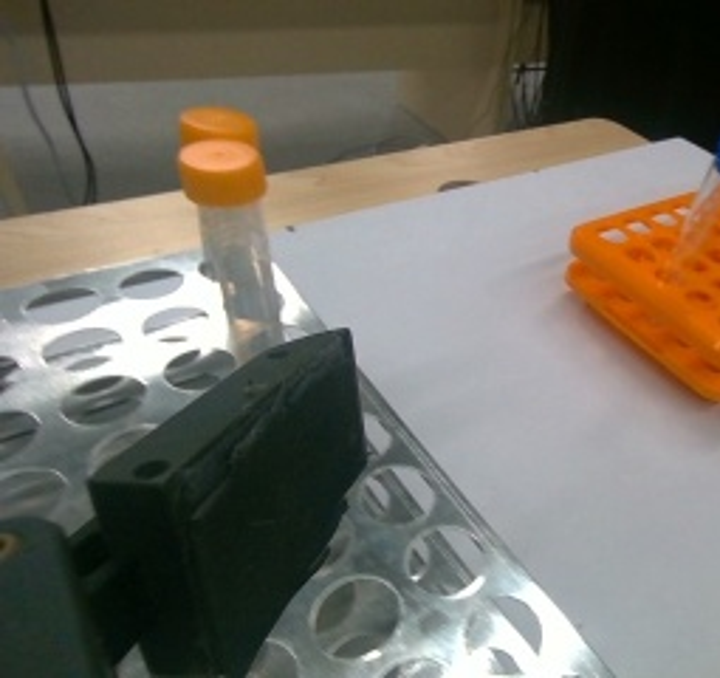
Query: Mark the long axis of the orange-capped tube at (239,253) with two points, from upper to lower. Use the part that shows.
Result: (215,141) and (262,357)
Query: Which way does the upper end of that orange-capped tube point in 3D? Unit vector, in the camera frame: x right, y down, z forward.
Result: x=-0.06, y=-0.76, z=-0.65
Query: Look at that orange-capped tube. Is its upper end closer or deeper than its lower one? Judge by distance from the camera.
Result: Closer.
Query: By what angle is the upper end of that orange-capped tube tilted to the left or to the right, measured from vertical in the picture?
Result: Left by 13°.
